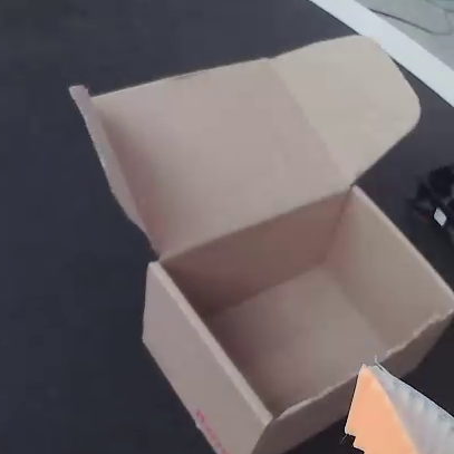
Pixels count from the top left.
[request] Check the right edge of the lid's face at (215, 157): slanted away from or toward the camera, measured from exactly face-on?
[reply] Away.
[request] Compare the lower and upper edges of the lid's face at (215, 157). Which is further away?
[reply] Upper.
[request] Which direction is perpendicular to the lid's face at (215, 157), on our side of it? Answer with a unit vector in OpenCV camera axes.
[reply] (0.32, -0.41, -0.86)
